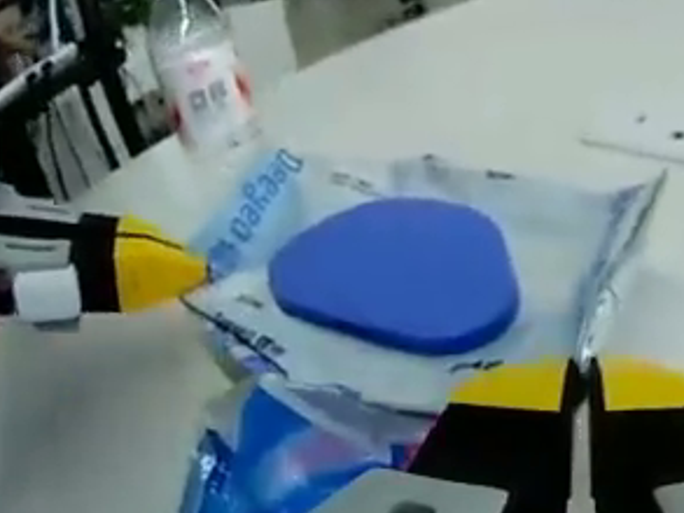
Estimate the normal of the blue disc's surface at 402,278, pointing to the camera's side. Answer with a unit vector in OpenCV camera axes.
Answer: x=-0.38, y=-0.72, z=-0.58
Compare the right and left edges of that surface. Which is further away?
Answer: the left edge
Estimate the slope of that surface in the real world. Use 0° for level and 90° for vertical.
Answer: 3 degrees
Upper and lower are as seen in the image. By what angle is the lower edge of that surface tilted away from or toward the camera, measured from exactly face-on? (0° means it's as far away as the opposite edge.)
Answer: 46 degrees toward the camera
